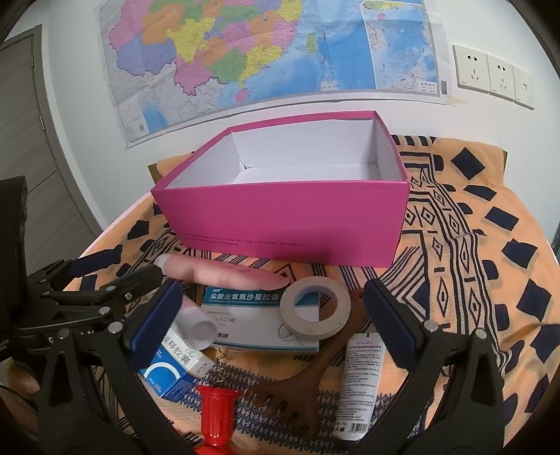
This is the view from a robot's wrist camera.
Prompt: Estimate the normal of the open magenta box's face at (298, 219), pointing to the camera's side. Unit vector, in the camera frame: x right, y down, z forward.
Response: [-0.28, 0.69, -0.67]

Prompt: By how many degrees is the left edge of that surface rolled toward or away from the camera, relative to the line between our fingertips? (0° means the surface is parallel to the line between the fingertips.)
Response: 18 degrees away

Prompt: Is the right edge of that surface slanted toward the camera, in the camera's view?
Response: yes

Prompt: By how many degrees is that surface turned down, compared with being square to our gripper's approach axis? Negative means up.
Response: 29

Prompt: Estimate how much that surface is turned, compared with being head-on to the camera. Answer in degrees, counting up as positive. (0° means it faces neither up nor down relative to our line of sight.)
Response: -43

